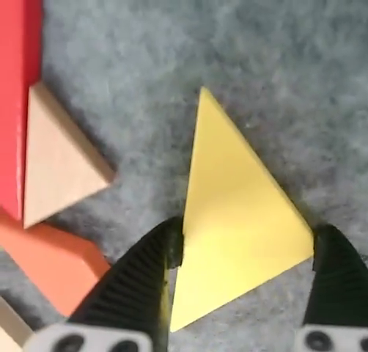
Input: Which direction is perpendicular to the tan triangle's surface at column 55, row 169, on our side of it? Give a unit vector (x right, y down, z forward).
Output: [-0.16, 0.45, -0.88]
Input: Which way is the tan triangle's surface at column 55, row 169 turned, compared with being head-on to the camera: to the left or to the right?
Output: Left.
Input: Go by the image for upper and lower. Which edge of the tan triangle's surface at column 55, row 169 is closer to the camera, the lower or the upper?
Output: Upper.
